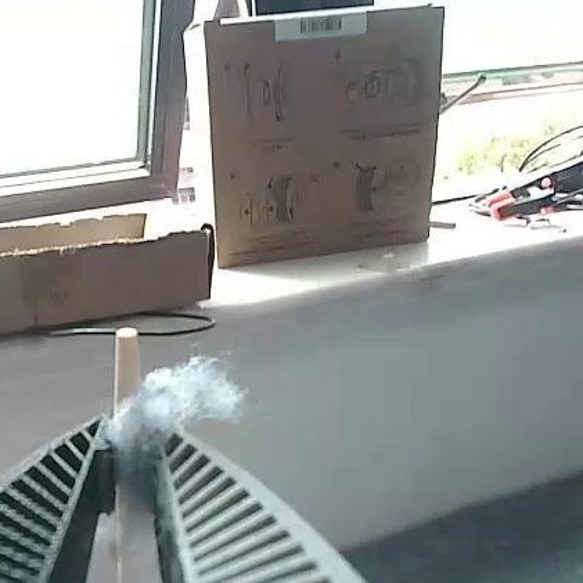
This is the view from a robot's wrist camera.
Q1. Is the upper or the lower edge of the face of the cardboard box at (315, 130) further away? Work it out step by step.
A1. Normal (right, down, forward): (0.35, 0.37, -0.86)
Result: The lower edge

